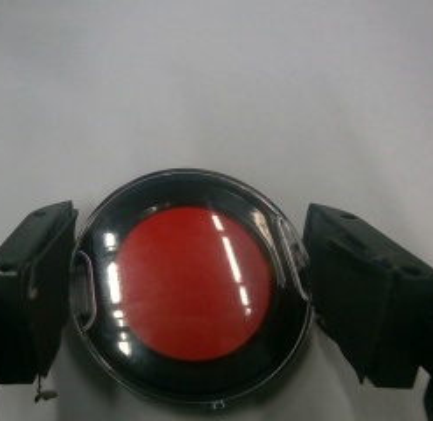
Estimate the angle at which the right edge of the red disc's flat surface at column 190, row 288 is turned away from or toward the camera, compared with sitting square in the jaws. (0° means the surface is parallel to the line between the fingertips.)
1 degree toward.
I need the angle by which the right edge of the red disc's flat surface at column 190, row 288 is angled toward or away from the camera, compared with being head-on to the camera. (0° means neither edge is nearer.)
5 degrees away.
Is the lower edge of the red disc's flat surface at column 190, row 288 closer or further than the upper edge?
Closer.
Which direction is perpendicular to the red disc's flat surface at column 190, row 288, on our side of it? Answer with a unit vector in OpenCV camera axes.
[0.14, -0.45, -0.88]
